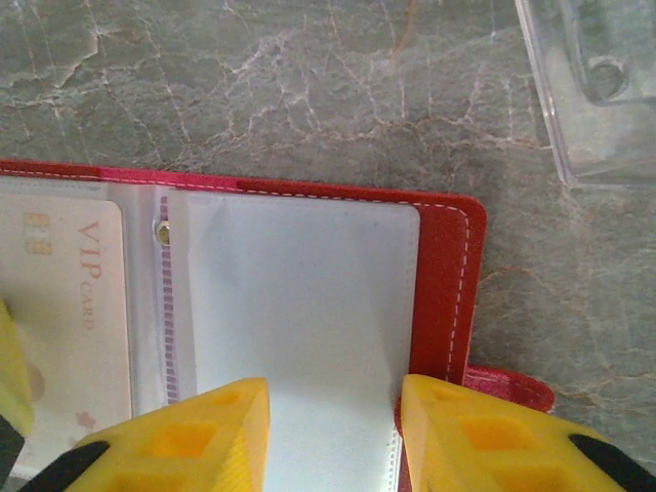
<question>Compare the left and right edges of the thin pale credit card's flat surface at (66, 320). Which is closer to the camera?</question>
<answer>right</answer>
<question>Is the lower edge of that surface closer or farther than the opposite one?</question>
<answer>farther</answer>
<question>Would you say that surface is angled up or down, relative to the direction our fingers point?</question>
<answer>up</answer>
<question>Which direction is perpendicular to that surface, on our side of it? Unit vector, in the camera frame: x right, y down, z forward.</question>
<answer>(-0.20, 0.19, -0.96)</answer>
